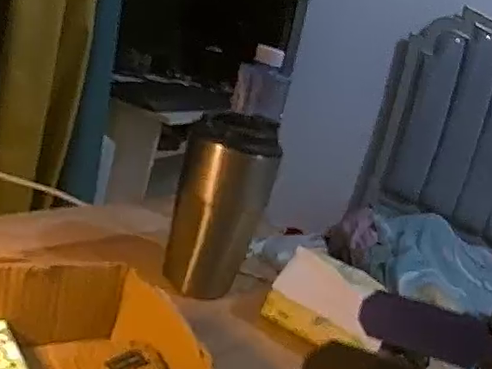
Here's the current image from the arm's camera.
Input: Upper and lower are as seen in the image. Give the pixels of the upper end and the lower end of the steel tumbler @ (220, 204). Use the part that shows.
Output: (246, 111) and (189, 296)
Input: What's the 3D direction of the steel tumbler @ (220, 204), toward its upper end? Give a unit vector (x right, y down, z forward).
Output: (0.30, -0.90, -0.31)
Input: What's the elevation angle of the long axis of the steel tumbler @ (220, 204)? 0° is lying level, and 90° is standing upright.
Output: 88°
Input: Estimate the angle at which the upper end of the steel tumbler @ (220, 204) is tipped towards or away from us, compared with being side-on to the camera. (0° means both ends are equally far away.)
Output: towards by 22°
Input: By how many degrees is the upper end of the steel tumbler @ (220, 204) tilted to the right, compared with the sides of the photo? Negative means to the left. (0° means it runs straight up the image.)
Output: 17
